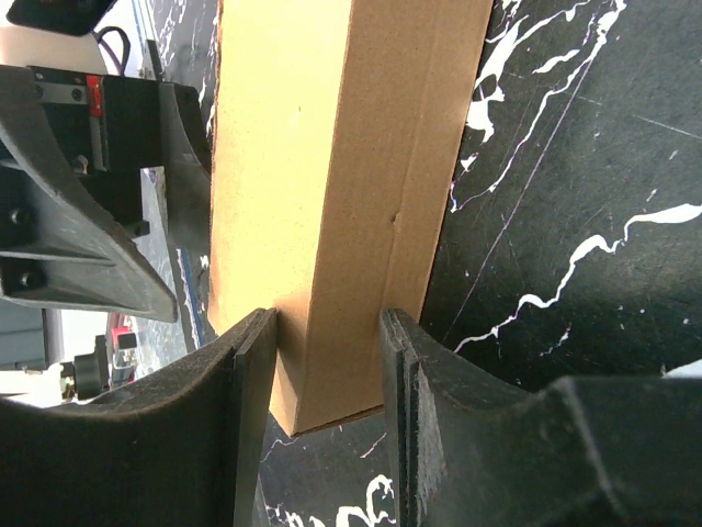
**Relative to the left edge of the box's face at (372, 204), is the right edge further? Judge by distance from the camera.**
yes

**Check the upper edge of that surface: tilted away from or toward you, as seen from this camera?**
toward me

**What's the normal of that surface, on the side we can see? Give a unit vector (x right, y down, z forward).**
[0.53, 0.32, -0.79]

